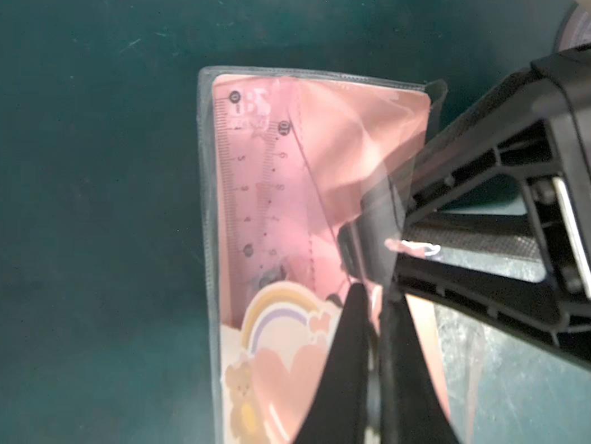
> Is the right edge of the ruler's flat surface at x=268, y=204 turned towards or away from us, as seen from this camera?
towards
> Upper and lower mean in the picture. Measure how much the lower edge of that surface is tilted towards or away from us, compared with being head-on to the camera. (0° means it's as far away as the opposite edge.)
away by 6°
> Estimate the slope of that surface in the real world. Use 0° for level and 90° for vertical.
29°
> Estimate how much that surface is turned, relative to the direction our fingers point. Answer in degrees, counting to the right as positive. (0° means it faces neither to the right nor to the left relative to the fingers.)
-20
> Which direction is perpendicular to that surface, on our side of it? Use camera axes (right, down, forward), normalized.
x=-0.48, y=0.13, z=-0.87
